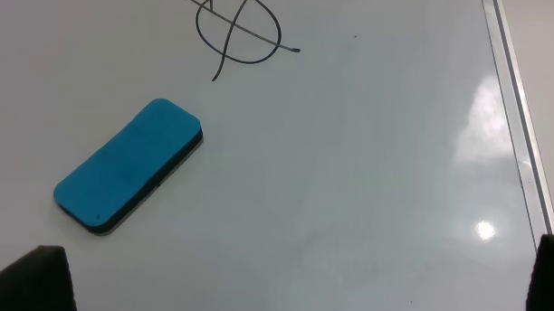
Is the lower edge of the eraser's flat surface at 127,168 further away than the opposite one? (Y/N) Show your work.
Normal (right, down, forward): (-0.04, -0.56, -0.83)
Result: N
